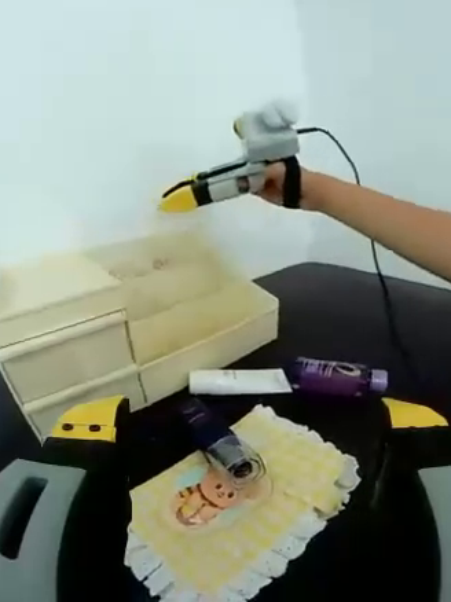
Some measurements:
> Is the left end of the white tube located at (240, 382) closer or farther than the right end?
Closer
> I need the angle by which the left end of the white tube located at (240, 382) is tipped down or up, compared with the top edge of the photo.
Down by 1 degree
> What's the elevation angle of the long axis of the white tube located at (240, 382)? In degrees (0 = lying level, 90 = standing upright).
11 degrees
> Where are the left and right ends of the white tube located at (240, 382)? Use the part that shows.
(189, 382) and (291, 380)
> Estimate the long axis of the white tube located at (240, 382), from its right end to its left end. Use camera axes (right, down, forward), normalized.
(-0.98, -0.05, -0.19)
